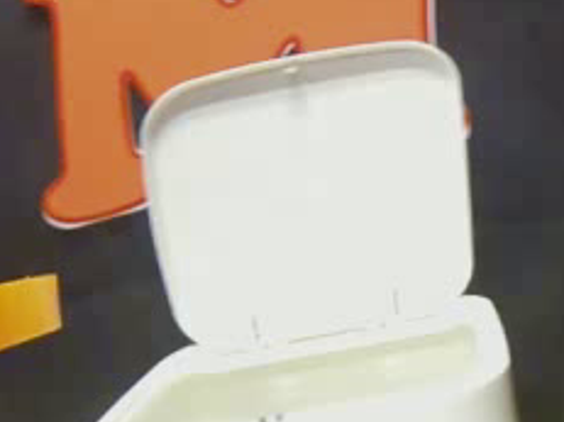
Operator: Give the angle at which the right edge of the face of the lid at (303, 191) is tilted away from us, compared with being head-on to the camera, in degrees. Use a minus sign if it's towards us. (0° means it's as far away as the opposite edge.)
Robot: -7
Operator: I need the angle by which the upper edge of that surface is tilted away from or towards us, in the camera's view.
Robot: Towards us by 6°
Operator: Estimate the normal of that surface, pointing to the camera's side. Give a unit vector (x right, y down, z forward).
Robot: x=-0.14, y=0.14, z=-0.98
